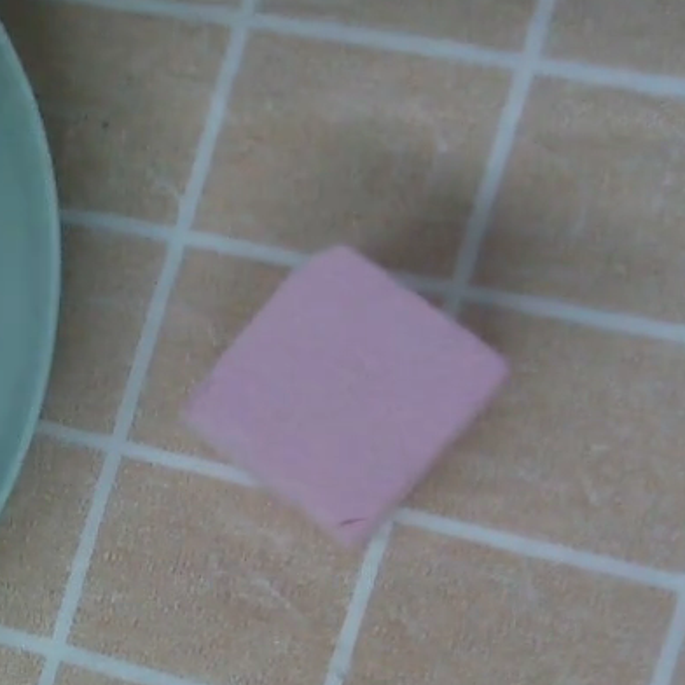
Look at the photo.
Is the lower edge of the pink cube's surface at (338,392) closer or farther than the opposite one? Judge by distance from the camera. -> closer
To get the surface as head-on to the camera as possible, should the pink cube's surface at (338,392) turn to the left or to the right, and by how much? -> turn it 2° to the right
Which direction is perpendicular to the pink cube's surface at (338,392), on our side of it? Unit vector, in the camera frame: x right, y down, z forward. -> (-0.03, -0.18, -0.98)
